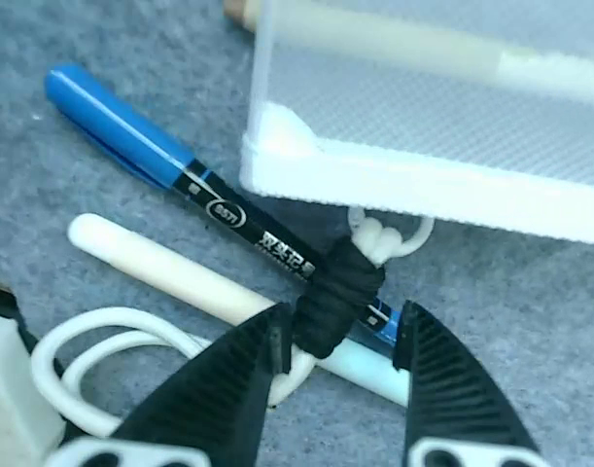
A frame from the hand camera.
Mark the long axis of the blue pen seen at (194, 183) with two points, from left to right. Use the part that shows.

(43, 78) and (316, 268)

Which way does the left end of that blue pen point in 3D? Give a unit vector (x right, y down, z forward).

(-0.80, -0.57, -0.20)

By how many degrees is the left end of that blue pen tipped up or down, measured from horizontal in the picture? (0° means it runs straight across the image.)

up by 35 degrees

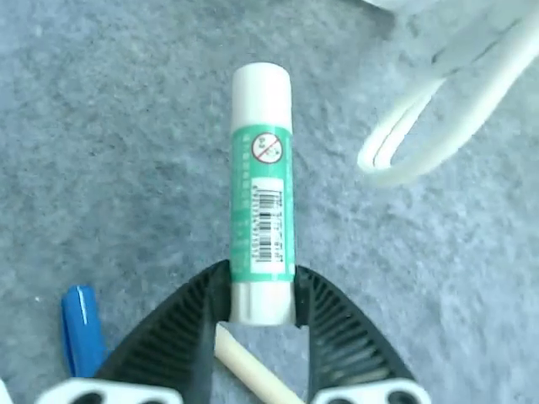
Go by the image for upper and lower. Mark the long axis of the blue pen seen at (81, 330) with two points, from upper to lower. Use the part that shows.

(74, 285) and (89, 377)

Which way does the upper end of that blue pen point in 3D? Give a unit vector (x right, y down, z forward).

(-0.25, -0.95, 0.20)

